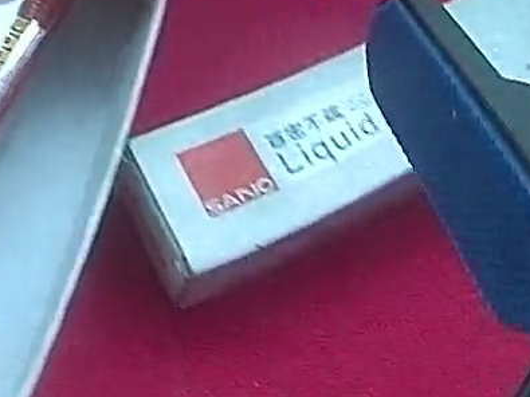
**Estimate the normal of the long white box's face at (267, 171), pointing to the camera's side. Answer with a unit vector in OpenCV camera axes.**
(0.19, -0.42, -0.89)

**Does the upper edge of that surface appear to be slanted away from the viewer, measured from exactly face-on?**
yep

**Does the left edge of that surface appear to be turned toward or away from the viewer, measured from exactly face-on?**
toward

